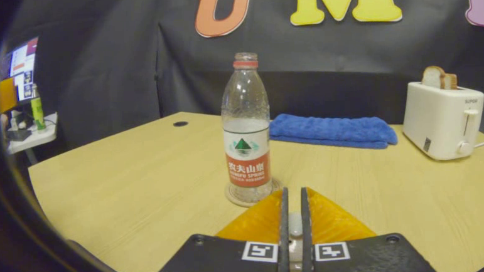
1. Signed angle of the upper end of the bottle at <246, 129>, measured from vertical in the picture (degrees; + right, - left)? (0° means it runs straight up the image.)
-2
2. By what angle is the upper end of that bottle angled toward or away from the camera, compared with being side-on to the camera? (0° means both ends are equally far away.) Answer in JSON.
{"direction": "toward", "degrees": 13}
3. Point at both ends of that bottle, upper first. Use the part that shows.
<246, 52> and <252, 204>
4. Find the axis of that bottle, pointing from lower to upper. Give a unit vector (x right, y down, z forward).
[-0.03, -0.97, -0.22]
